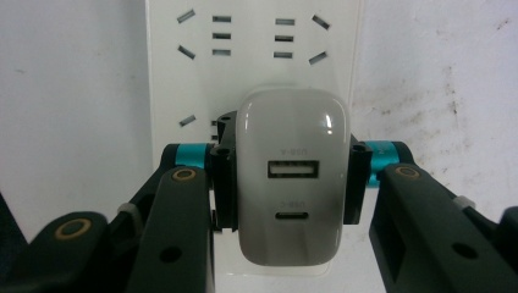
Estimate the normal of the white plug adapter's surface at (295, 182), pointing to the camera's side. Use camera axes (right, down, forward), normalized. [-0.03, 0.24, -0.97]
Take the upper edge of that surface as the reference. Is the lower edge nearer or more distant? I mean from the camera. More distant.
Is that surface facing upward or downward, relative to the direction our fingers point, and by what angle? Up by 4°.
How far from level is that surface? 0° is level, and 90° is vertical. 1°.
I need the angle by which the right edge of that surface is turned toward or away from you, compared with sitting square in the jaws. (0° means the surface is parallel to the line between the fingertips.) Toward by 2°.
